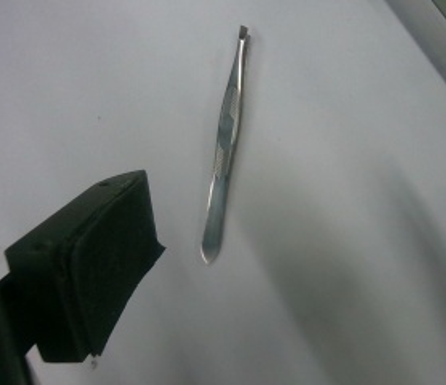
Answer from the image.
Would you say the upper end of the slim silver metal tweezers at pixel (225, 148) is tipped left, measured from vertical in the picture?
No.
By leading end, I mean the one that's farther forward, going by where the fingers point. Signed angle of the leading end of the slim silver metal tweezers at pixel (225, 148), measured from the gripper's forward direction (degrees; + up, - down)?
67
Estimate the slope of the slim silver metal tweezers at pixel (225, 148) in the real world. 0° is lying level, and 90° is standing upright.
0 degrees.
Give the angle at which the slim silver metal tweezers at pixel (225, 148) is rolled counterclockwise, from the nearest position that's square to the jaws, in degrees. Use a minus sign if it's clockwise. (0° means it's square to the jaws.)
-8
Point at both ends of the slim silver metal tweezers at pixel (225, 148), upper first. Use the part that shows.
(244, 26) and (208, 263)
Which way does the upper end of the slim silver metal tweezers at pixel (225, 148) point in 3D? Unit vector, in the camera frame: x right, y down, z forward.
(0.14, -0.99, 0.06)
